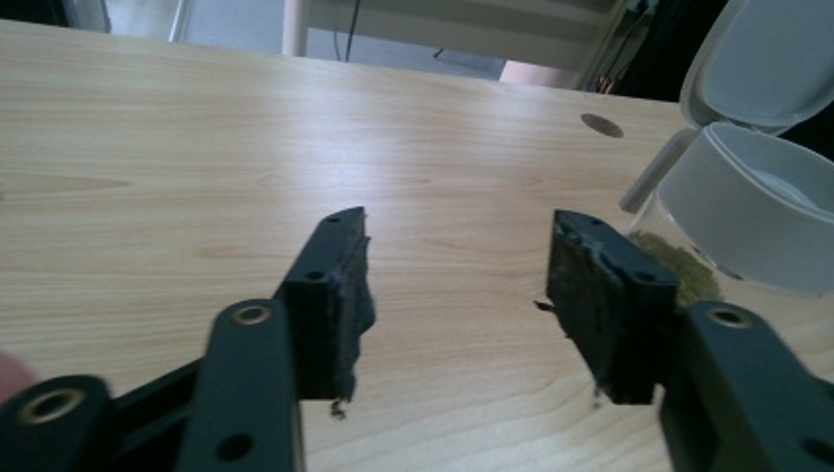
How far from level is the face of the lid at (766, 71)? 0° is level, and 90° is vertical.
75°

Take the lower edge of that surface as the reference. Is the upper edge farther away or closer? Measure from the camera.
closer

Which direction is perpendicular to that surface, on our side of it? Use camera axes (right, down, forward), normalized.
x=0.01, y=0.45, z=-0.89

